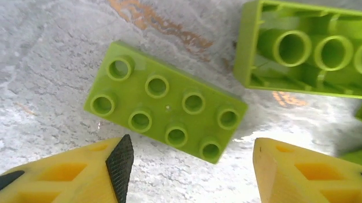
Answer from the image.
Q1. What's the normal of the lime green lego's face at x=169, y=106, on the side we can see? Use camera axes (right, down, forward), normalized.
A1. (0.03, 0.34, -0.94)

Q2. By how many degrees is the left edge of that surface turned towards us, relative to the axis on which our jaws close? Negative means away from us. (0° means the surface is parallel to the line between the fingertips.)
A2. 4

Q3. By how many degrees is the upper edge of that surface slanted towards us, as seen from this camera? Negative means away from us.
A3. 21

